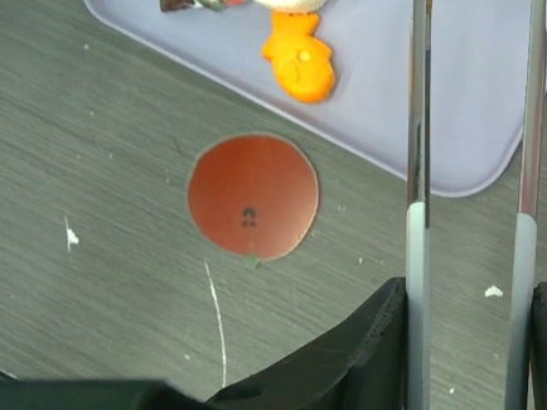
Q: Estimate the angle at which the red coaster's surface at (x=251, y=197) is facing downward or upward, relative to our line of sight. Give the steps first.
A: Normal (right, down, forward): (-0.45, -0.09, -0.89)
Result: 7° up
